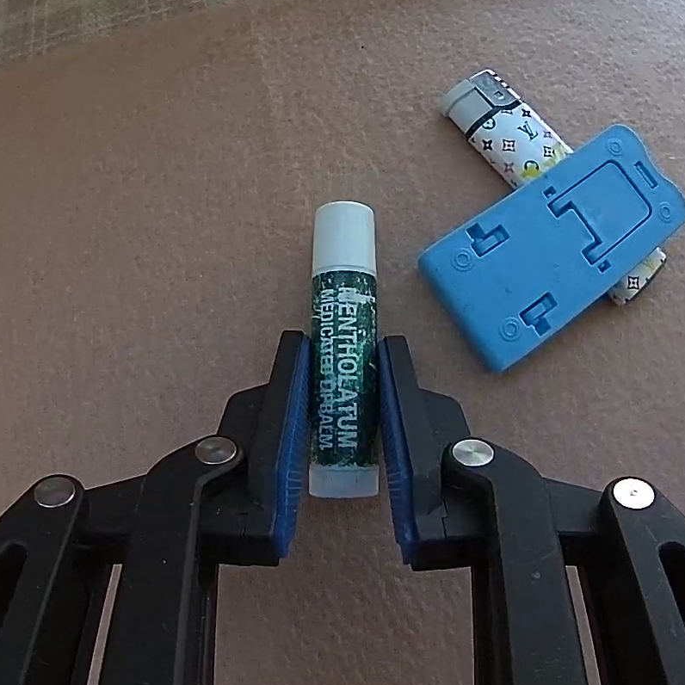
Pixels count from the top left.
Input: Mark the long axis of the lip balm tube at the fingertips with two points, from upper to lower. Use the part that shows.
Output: x=344, y=201 and x=343, y=498
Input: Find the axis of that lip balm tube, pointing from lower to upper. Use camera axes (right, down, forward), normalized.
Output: (0.00, -0.97, 0.26)
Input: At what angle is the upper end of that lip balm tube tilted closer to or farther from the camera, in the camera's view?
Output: Farther by 15 degrees.
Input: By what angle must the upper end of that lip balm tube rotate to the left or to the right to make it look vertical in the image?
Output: 0 degrees.
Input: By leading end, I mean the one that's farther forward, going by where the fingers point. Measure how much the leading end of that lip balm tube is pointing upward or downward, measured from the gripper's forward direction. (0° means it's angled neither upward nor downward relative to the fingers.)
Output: Up by 45 degrees.
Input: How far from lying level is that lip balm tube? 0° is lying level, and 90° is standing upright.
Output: 4 degrees.
